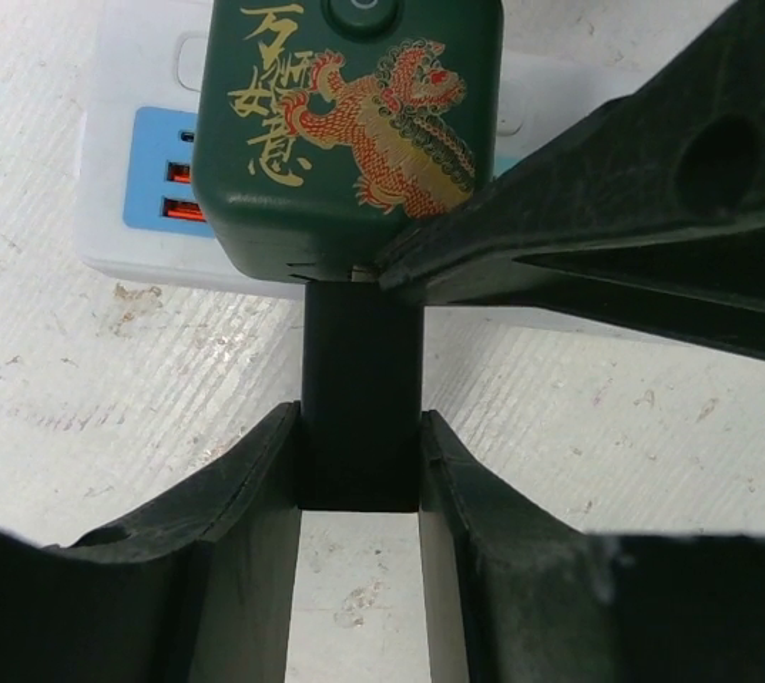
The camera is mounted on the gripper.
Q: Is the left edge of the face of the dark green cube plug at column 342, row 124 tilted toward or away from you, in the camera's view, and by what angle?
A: 1 degree toward me
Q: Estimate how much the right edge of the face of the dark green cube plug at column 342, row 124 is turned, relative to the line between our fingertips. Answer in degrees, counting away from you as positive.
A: 5
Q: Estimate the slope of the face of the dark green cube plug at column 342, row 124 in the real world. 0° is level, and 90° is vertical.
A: 12 degrees
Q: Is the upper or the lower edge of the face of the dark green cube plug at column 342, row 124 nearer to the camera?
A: the lower edge
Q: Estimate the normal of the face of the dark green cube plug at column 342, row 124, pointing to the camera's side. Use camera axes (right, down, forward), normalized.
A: x=0.08, y=-0.10, z=-0.99
